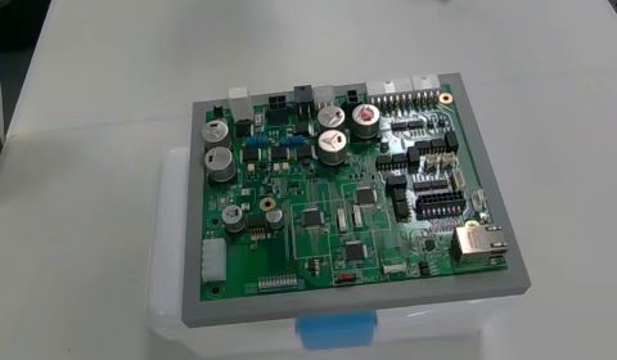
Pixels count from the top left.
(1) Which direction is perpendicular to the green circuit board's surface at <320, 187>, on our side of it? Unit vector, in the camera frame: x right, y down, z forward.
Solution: (-0.08, -0.53, -0.84)
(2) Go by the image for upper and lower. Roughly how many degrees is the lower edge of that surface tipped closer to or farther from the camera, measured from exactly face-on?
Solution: closer by 31 deg
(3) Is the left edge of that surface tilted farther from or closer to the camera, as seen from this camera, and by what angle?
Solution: farther by 4 deg
